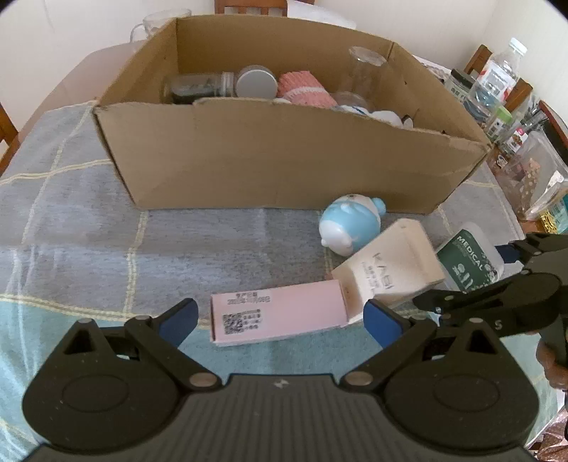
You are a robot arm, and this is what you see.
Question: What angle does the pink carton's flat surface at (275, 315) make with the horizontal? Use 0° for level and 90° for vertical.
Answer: 3 degrees

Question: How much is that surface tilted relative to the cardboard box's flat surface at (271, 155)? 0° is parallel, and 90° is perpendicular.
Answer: 90 degrees

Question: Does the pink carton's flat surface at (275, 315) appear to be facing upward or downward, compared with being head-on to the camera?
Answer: up

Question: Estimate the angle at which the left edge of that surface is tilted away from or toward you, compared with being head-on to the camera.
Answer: 6 degrees toward

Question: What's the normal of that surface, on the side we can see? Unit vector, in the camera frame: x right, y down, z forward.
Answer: x=0.14, y=-0.46, z=-0.88

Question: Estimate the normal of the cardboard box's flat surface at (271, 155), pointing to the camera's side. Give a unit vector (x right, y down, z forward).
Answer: x=0.06, y=0.89, z=-0.46

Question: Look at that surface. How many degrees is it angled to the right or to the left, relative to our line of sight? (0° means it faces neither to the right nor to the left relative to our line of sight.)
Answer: 3 degrees right

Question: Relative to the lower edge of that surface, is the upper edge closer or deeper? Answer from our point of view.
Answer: closer

